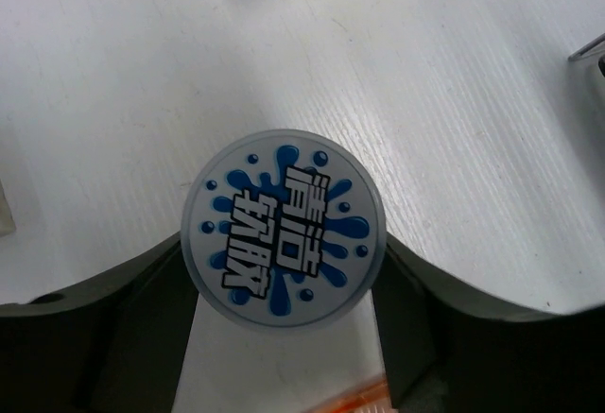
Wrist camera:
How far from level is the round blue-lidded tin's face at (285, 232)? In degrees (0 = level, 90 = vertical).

3°

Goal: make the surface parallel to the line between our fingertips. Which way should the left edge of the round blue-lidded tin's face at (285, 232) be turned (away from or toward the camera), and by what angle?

Turn it 1° toward the camera

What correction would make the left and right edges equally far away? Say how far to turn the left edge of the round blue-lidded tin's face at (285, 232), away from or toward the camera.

Turn it 3° toward the camera

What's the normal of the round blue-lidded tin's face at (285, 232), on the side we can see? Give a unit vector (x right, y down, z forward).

[-0.01, -0.03, -1.00]

